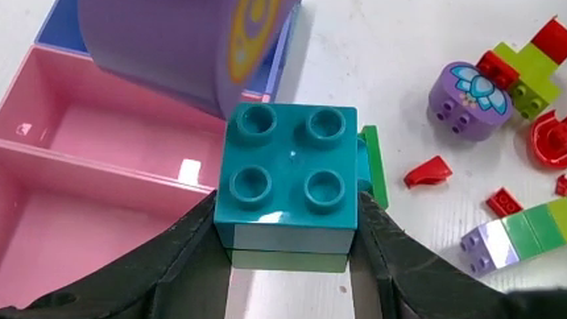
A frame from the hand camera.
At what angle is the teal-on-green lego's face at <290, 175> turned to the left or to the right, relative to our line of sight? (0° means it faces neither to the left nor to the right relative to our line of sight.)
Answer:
2° to the left
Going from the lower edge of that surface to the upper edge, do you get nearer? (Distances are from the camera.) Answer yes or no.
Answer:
no
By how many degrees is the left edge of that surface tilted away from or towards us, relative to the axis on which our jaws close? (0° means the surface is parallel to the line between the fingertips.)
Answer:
0°
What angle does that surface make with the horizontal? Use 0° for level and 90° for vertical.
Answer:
7°
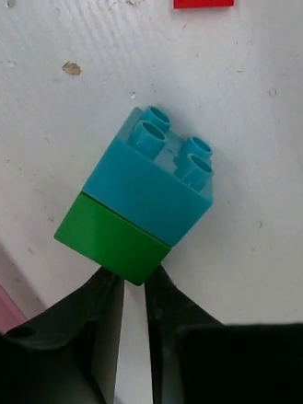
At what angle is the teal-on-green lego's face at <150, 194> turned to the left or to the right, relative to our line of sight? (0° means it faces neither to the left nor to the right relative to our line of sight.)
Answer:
4° to the left
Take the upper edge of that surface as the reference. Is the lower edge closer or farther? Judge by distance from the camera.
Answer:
farther
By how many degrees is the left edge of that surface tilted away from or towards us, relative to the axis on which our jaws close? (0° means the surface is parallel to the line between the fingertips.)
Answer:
5° away from us
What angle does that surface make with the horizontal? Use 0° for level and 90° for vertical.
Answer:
7°
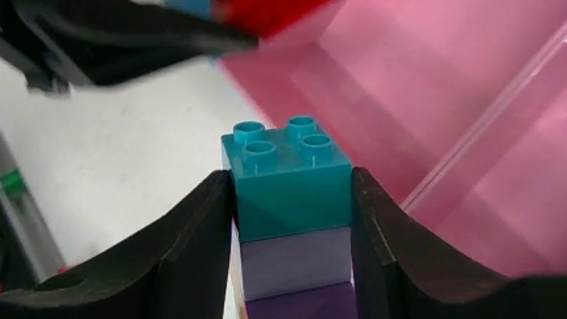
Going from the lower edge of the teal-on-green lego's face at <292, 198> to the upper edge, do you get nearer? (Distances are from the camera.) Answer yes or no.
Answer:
yes
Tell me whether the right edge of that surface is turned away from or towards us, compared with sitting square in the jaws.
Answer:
away from us
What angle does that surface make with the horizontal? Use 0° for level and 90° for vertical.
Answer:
55°
